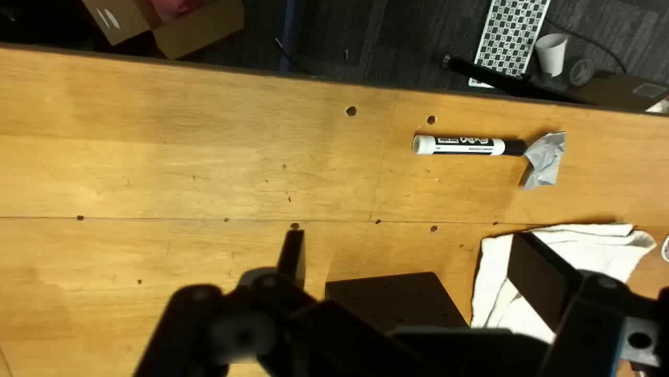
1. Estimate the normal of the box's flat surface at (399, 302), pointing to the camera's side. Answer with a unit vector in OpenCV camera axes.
[0.02, -0.92, -0.40]
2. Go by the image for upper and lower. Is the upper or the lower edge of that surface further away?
The upper edge.
